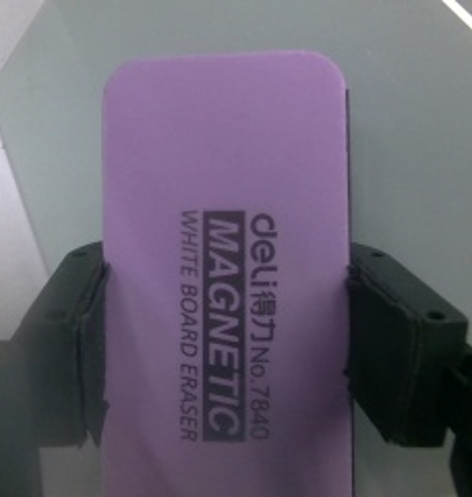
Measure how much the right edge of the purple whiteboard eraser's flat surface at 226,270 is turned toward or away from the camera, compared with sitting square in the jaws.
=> Toward by 7°.
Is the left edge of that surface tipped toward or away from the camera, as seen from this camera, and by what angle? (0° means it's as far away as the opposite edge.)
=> Away by 1°.
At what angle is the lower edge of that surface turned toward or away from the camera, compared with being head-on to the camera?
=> Toward by 2°.
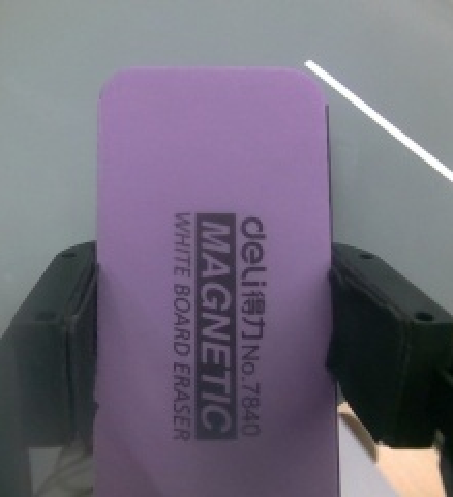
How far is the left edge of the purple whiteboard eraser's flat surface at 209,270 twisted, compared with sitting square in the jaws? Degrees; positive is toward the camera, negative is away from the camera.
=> -1
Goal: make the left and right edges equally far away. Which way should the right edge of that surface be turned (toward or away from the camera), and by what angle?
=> Turn it toward the camera by 4°.
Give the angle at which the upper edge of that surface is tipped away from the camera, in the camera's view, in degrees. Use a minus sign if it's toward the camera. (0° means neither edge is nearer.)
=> 2
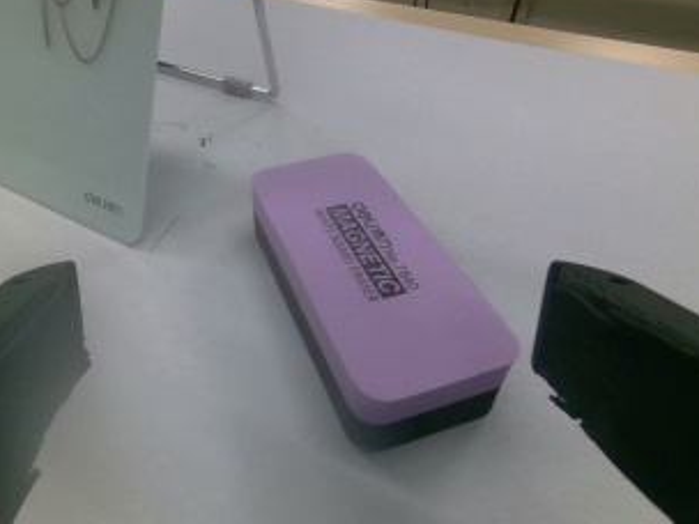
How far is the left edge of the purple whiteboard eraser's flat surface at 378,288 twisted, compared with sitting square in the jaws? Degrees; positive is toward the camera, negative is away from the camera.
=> -4
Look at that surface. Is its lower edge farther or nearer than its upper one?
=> Nearer.
